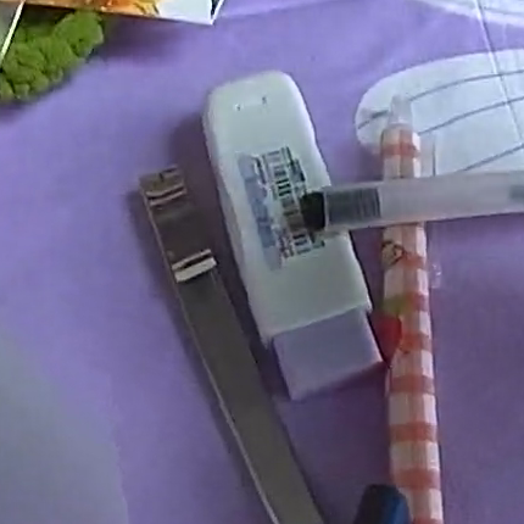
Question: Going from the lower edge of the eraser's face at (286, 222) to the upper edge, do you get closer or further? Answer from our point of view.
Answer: further

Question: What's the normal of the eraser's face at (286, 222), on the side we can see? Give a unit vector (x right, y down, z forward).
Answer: [-0.11, -0.42, -0.90]

